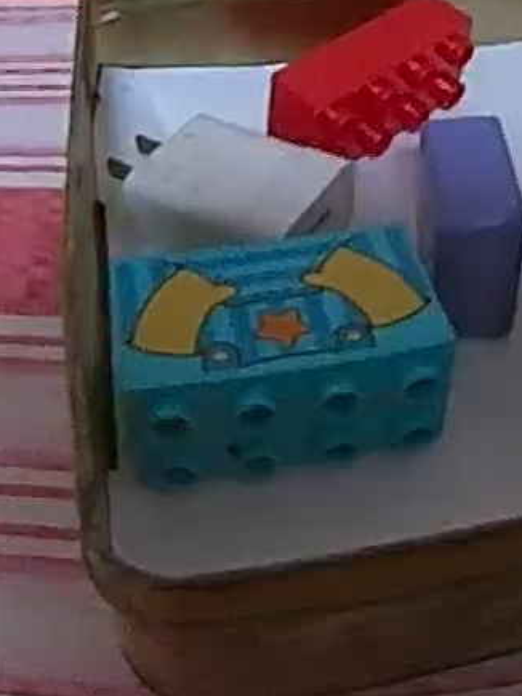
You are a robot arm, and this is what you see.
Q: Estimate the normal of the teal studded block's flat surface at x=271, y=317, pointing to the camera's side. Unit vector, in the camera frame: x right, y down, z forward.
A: [-0.02, -0.67, -0.74]
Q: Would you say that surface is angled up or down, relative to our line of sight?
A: up
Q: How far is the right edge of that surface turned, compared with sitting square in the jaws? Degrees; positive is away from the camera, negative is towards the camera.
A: -2
